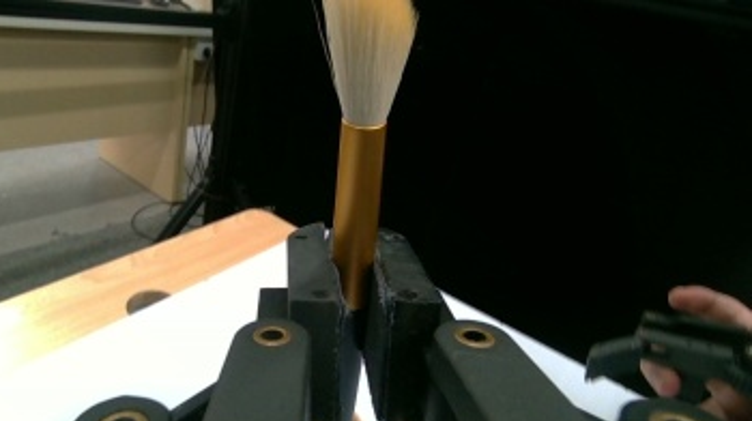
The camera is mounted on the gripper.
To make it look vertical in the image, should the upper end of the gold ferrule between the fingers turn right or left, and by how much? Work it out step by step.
Ends: upper (363, 122); lower (351, 307)
Result: Turn it left by 4 degrees.
